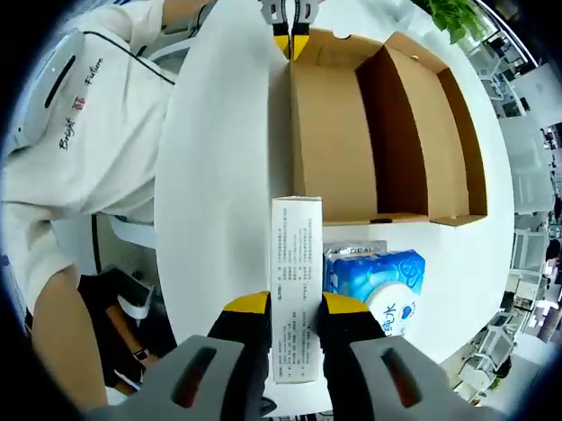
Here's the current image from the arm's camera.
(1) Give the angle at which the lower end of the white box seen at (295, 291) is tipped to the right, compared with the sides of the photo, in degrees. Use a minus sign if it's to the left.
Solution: 1
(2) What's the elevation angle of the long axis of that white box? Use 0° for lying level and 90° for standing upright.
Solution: 9°
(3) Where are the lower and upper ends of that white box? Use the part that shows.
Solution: (296, 383) and (293, 197)
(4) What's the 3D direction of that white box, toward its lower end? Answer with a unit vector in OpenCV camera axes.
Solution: [0.01, 0.98, -0.18]
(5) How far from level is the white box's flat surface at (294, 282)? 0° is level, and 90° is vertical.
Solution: 9°
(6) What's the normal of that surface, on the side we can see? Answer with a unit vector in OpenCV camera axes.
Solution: [0.01, -0.18, -0.98]
